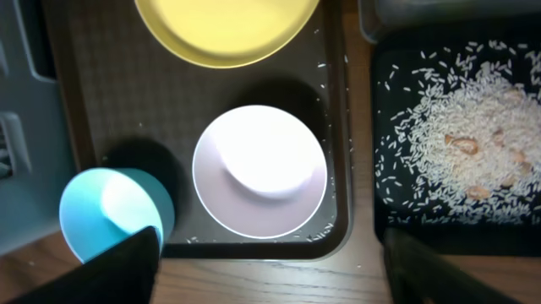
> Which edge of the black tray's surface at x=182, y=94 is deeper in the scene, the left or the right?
Left.
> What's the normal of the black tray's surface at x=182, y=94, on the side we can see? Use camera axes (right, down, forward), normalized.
[-0.17, 0.18, -0.97]
